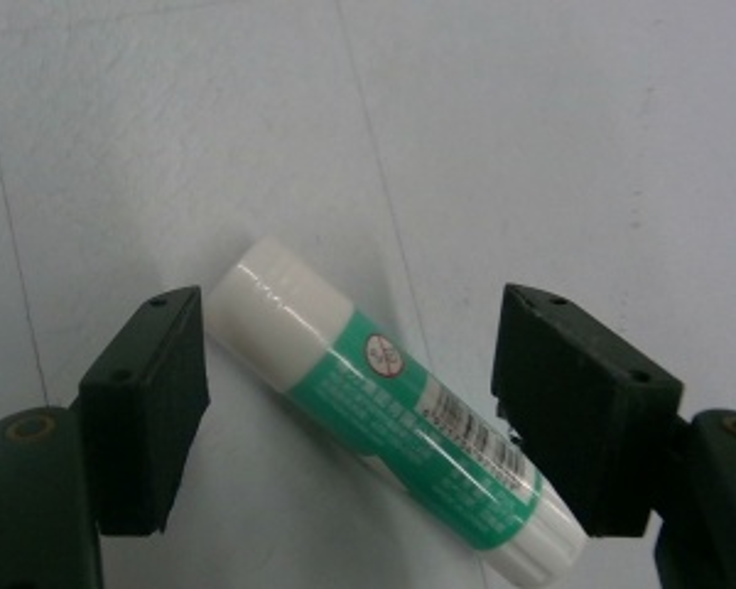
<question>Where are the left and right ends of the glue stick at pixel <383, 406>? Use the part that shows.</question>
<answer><228, 273> and <570, 566></answer>
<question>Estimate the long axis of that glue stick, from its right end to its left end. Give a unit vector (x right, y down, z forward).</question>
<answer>(-0.75, -0.65, -0.10)</answer>
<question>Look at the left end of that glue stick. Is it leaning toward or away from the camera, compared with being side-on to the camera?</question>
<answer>Toward</answer>
